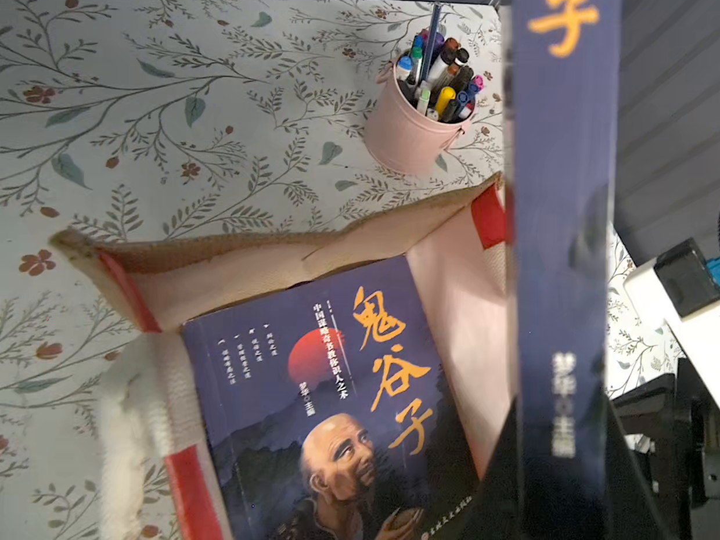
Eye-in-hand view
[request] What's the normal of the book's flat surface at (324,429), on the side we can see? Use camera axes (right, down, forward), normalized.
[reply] (0.14, -0.14, -0.98)
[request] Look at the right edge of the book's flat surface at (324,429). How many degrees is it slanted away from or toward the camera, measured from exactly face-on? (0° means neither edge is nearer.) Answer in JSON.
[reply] {"direction": "away", "degrees": 6}
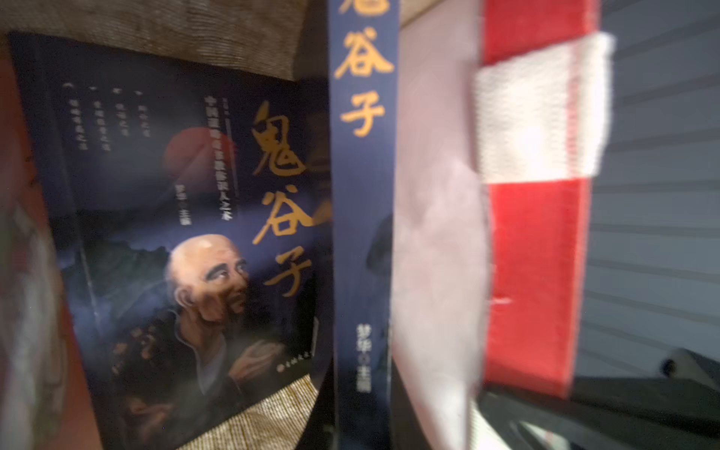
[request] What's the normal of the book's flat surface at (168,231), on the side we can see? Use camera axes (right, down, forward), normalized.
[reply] (0.51, 0.11, -0.85)
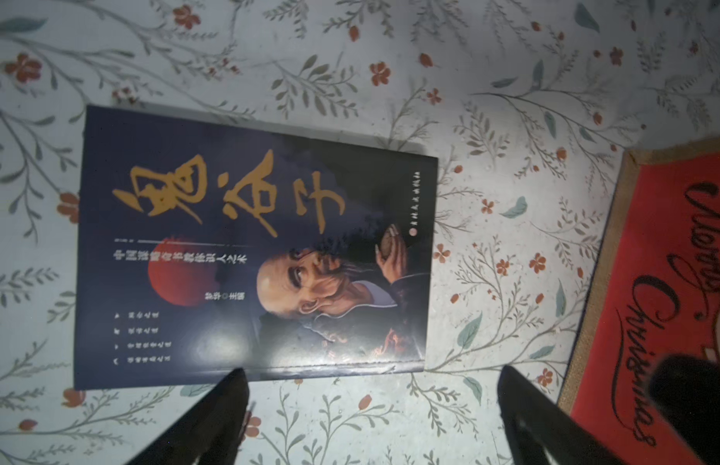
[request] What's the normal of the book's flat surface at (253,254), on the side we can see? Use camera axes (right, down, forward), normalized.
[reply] (0.19, 0.04, -0.98)
